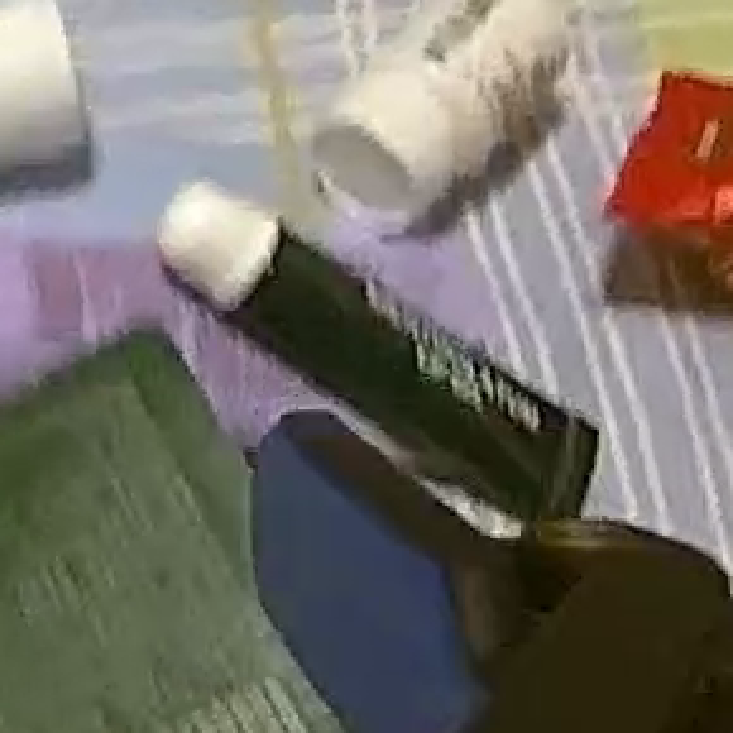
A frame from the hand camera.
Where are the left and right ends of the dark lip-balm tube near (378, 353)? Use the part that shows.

(169, 206) and (585, 500)

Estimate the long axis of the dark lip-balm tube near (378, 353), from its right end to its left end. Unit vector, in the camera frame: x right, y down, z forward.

(-0.78, -0.55, -0.31)

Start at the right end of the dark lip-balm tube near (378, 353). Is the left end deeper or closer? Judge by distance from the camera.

closer

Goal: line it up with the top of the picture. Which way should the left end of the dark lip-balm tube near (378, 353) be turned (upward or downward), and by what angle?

turn it down by 35°

